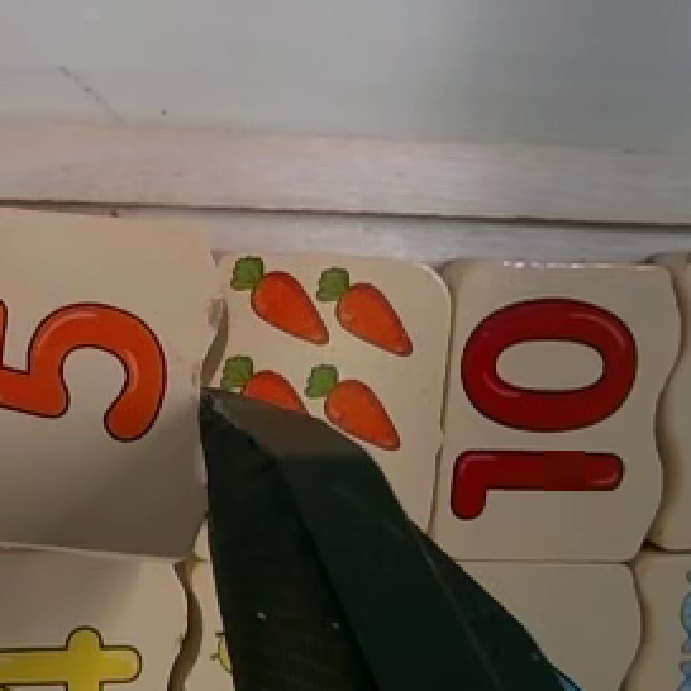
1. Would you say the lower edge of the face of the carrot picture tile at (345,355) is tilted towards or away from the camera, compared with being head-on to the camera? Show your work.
Normal (right, down, forward): [0.38, 0.13, -0.91]
Result: away from the camera
